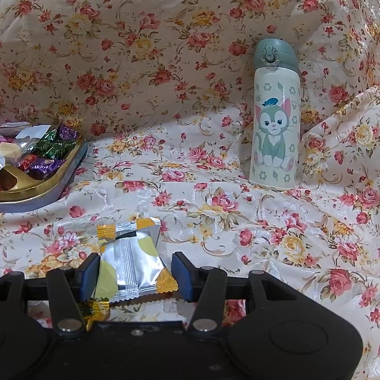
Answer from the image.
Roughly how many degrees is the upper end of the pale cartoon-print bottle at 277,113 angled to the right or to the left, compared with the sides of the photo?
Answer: 2 degrees to the right
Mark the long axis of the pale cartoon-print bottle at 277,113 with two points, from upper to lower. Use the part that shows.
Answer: 274,38 and 269,188
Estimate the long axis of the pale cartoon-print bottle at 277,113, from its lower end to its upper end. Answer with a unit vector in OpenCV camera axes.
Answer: x=0.09, y=-0.97, z=-0.23
